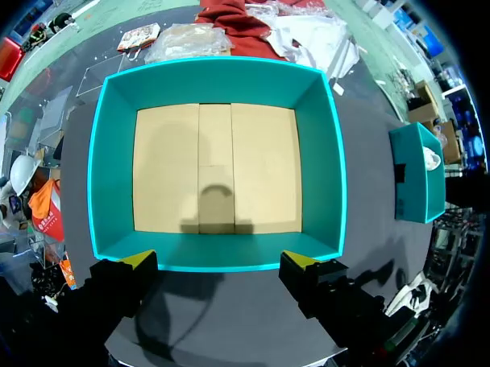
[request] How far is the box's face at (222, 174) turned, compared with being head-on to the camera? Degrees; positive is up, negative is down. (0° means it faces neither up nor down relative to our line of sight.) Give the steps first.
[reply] Normal (right, down, forward): x=0.14, y=-0.04, z=-0.99
Result: 6
